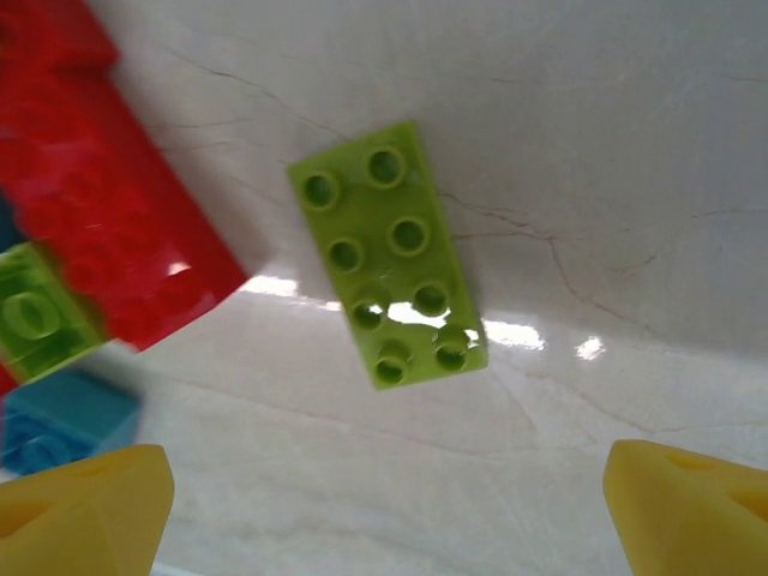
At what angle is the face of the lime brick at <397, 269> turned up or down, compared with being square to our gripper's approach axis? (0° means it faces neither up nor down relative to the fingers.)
Up by 6 degrees
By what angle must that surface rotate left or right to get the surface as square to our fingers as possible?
Turn it right by 9 degrees
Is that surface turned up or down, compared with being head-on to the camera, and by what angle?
Down by 18 degrees
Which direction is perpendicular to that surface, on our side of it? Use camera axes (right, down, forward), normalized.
x=-0.15, y=0.34, z=-0.93
